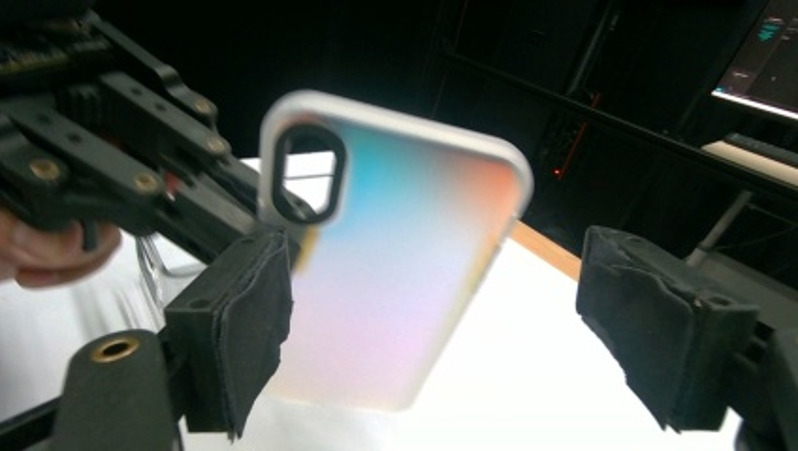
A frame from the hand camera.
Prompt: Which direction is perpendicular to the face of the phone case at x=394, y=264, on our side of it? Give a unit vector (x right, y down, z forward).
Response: (0.01, 0.54, -0.84)

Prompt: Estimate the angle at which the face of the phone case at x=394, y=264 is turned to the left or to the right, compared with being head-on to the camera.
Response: 0°

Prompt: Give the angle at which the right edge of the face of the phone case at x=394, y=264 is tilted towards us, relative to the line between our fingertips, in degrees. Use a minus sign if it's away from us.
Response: 0

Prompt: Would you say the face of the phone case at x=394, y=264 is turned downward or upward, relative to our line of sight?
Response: downward

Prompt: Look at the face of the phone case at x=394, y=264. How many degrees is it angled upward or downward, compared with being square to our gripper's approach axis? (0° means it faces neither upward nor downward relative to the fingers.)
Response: downward by 15°

